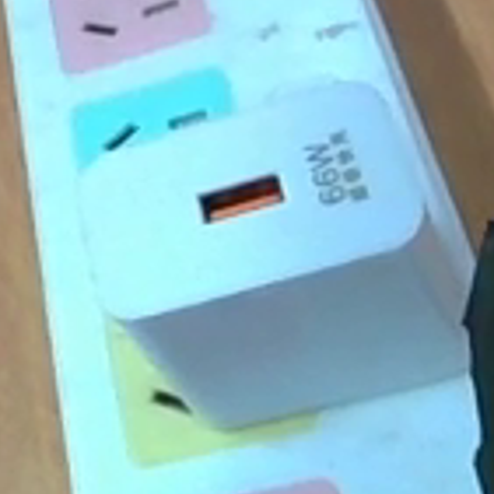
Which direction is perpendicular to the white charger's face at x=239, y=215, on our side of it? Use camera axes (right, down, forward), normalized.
[-0.24, -0.39, -0.89]
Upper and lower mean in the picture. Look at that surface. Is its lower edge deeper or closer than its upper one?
Closer
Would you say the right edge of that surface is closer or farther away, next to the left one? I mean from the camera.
Closer
